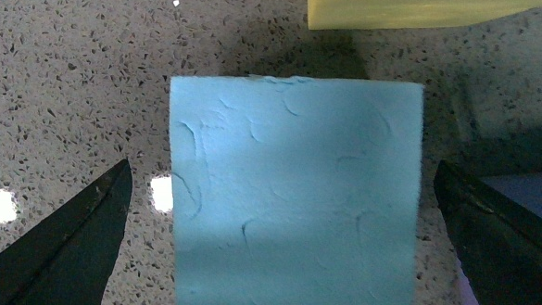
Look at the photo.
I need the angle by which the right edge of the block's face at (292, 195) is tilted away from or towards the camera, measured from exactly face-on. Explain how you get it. Normal (right, down, forward): x=-0.05, y=0.20, z=-0.98
Result: 0 degrees
